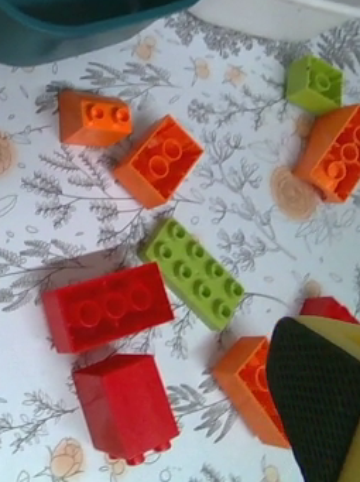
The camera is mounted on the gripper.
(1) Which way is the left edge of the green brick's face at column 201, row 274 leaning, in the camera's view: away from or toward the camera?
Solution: Toward the camera
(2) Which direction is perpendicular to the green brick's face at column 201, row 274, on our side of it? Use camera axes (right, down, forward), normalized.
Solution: [0.57, -0.16, -0.80]
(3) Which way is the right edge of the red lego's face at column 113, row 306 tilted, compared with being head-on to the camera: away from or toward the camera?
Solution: Away from the camera
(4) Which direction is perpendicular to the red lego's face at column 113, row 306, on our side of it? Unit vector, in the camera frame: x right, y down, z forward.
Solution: [0.58, -0.17, -0.80]
